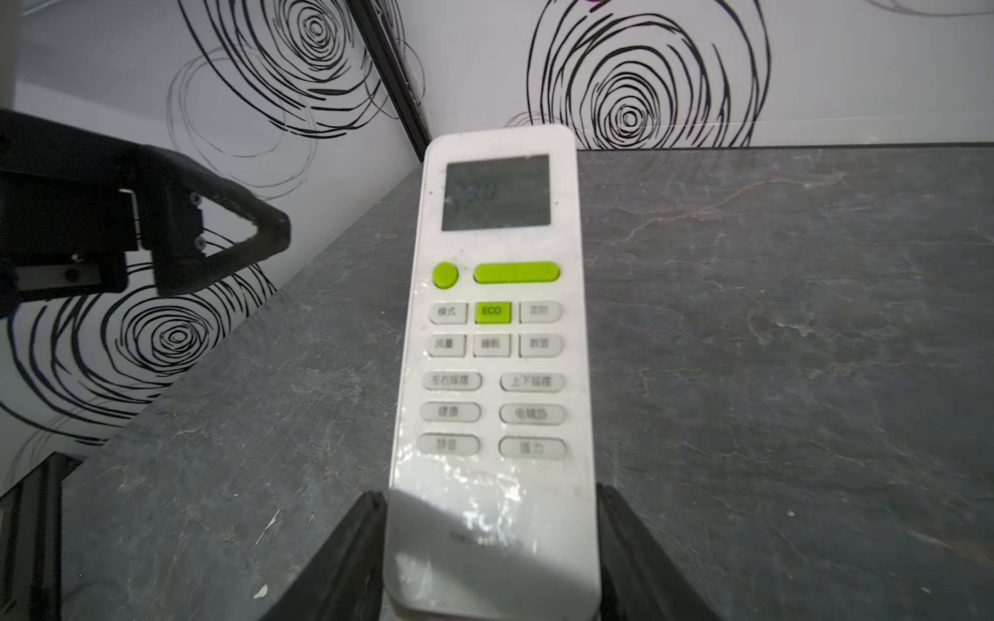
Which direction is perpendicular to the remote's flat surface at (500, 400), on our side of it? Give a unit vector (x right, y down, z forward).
[-0.14, -0.34, -0.93]
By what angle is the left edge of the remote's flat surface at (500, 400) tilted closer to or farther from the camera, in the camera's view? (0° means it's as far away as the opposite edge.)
farther by 7 degrees
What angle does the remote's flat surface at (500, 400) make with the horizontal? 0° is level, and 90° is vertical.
26 degrees
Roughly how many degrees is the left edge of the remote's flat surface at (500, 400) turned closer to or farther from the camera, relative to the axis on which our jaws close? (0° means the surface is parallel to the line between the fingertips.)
farther by 10 degrees
